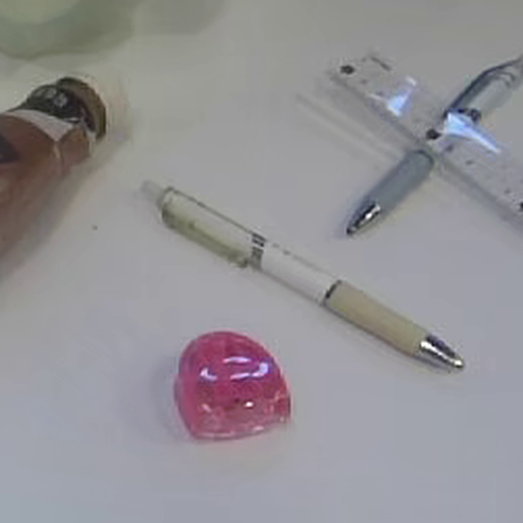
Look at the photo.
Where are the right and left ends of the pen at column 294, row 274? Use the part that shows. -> column 463, row 366 and column 141, row 190
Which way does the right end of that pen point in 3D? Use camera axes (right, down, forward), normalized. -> (0.82, 0.49, -0.29)
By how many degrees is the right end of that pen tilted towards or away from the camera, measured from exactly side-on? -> 15 degrees towards the camera
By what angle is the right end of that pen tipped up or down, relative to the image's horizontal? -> 29 degrees down
